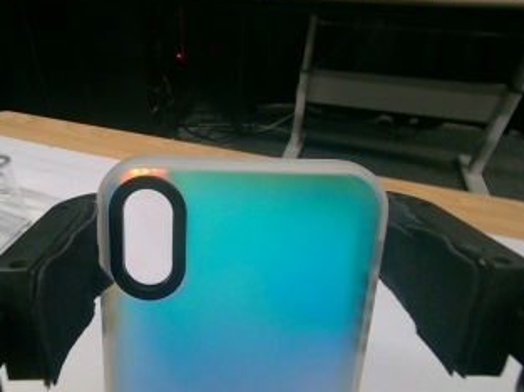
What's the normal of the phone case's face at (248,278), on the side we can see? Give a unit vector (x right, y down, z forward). [0.15, 0.24, -0.96]
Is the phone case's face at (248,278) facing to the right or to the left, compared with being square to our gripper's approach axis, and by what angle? 0 degrees
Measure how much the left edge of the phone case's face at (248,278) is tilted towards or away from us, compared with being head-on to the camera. 7 degrees towards
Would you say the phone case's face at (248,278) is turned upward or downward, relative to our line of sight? down
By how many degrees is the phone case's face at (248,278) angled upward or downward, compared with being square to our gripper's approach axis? 4 degrees up
